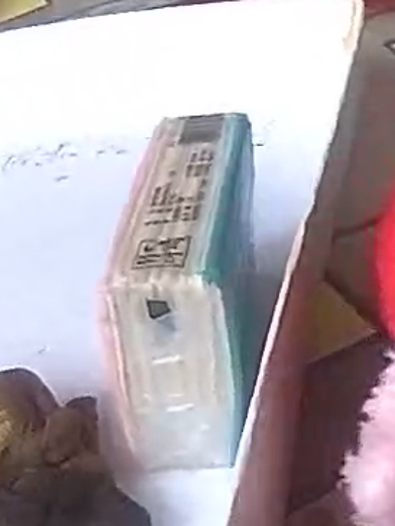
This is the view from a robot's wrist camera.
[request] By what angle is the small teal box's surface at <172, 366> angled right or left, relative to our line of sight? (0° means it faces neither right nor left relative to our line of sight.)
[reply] Left by 13°.
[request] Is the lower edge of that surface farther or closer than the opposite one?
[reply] Farther.
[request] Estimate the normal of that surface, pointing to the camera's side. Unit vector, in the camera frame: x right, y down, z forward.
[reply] (-0.18, 0.47, -0.86)
